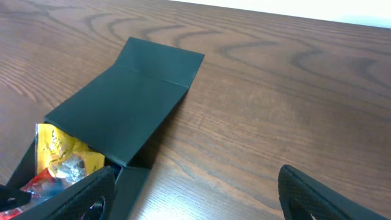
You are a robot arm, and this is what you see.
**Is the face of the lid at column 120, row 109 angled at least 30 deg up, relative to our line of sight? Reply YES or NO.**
YES

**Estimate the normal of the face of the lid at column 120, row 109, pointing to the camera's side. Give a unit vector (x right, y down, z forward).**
[-0.06, -0.67, -0.74]

